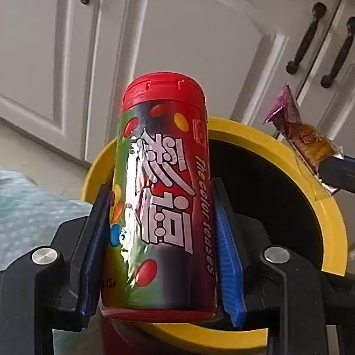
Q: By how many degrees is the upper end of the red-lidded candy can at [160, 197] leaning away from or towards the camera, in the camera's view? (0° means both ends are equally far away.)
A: 25° away.
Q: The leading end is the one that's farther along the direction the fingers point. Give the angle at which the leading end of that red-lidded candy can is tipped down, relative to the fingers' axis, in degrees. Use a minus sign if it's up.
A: -39
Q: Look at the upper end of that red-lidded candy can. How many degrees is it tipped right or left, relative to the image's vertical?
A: 1° right.
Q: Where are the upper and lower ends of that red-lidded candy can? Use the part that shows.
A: [162, 72] and [158, 322]
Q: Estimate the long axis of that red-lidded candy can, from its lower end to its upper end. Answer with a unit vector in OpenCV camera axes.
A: [-0.01, -0.91, 0.43]
